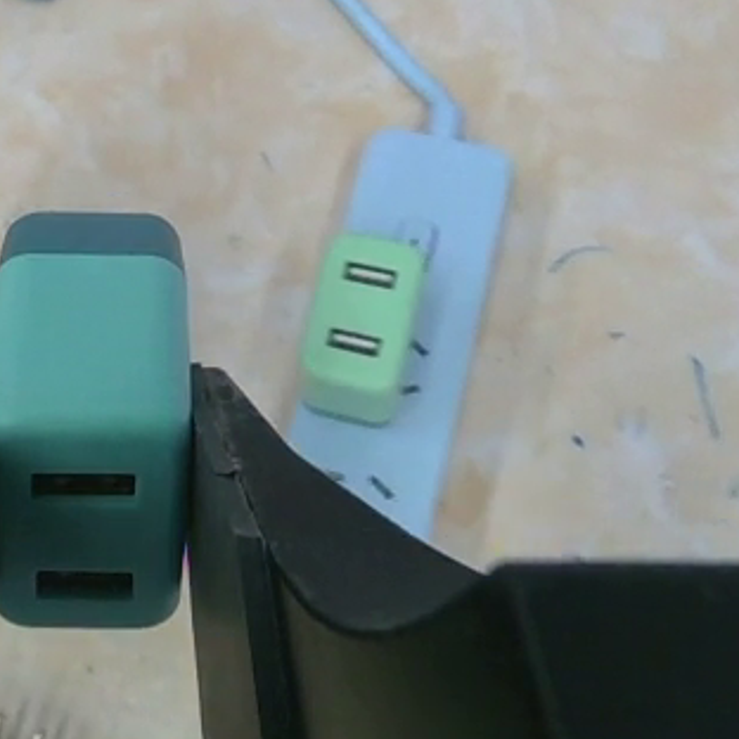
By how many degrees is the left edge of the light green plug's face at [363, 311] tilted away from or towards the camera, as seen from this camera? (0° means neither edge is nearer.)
2° away from the camera.

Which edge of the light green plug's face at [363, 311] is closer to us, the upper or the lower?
The lower edge.

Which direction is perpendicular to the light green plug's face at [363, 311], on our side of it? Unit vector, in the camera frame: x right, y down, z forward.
[-0.02, -0.27, -0.96]

